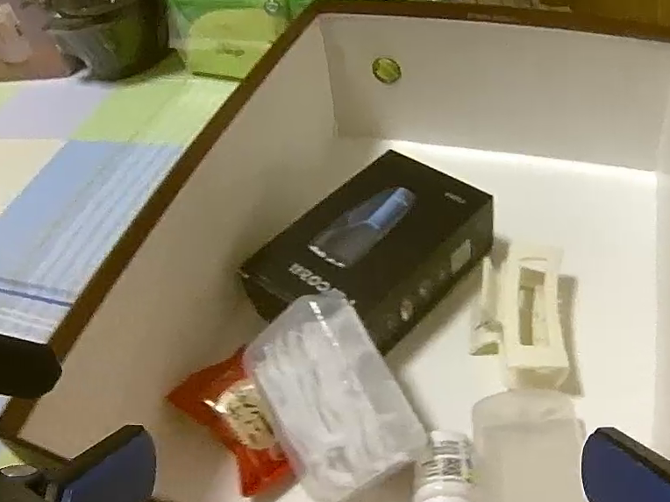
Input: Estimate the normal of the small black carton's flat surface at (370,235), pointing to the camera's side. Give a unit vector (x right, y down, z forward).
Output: x=-0.13, y=-0.69, z=-0.71
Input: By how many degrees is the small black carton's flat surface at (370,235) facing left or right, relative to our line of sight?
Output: left by 8 deg
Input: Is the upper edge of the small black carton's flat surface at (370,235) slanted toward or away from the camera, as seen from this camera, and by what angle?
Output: away from the camera by 45 deg
